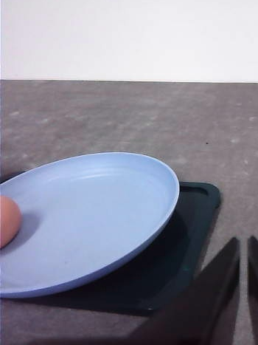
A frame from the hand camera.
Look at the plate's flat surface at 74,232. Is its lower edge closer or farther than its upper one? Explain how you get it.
Normal (right, down, forward): (-0.20, -0.84, -0.51)
Result: closer

